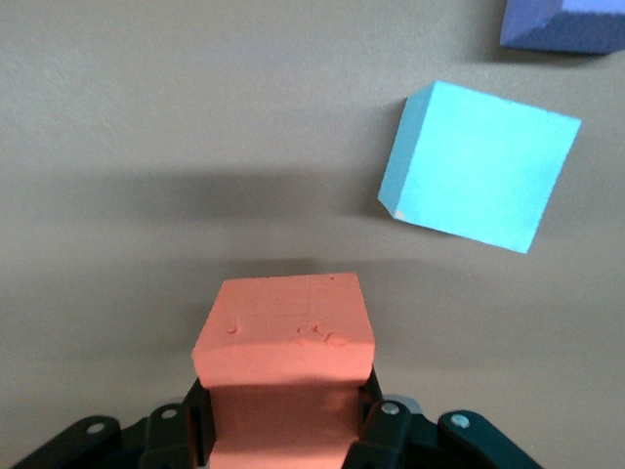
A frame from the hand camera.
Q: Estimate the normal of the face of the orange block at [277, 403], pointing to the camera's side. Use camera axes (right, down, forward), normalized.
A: [-0.01, 0.26, -0.96]
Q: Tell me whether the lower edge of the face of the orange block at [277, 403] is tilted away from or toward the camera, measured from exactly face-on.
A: away
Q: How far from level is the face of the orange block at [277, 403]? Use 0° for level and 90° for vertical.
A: 3°
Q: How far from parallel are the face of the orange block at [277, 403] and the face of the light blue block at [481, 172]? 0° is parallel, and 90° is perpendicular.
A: 4°
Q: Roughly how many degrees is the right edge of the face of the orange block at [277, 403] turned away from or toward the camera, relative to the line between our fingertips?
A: 1° toward
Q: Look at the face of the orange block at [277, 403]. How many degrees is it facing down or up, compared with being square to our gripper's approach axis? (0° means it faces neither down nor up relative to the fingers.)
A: 9° down
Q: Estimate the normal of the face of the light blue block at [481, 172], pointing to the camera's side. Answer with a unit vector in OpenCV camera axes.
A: [-0.07, 0.24, -0.97]
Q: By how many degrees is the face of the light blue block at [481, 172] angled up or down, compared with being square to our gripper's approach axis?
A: 8° down
